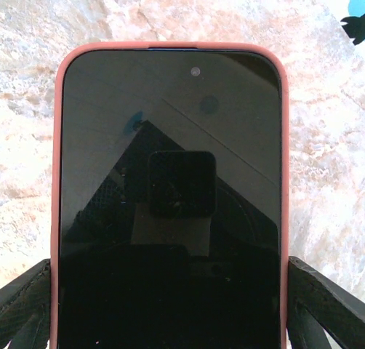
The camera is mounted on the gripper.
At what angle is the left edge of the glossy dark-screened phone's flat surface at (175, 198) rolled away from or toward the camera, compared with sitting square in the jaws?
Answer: toward the camera by 1 degree
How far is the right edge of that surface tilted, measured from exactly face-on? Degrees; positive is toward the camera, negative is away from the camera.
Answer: -3
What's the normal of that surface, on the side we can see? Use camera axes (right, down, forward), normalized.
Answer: (0.07, -0.04, -1.00)
